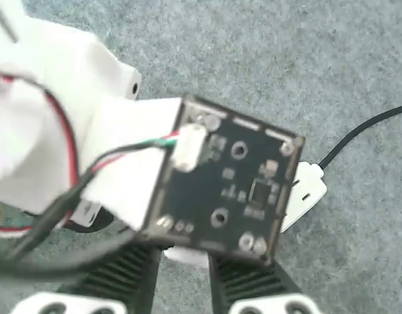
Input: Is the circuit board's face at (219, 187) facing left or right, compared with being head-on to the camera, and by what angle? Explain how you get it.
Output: Normal (right, down, forward): (0.15, 0.01, -0.99)
Result: 12° right
